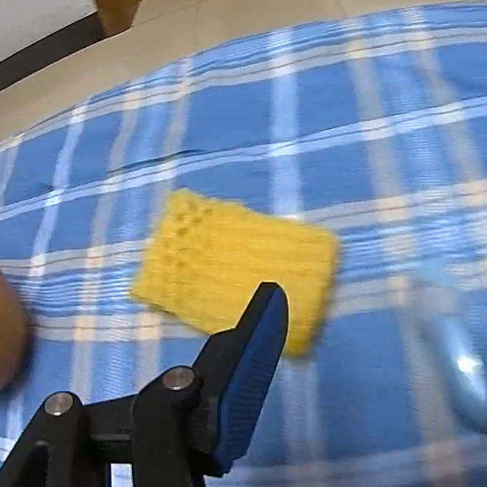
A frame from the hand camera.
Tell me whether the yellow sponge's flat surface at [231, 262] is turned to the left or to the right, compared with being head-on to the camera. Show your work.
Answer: Normal (right, down, forward): (-0.29, -0.48, -0.83)
Result: Left.
